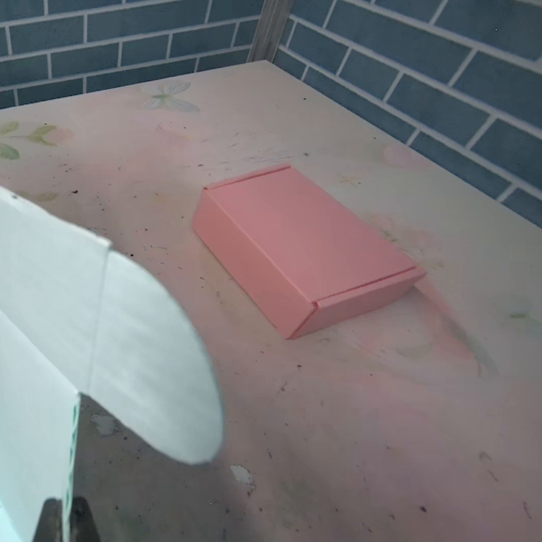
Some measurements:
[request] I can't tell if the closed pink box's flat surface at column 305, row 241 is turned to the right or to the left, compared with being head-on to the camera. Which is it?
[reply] To the right
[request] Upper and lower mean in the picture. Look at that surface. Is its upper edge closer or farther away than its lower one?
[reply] Farther away
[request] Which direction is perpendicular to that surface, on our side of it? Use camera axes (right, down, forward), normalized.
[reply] x=0.36, y=-0.68, z=-0.64
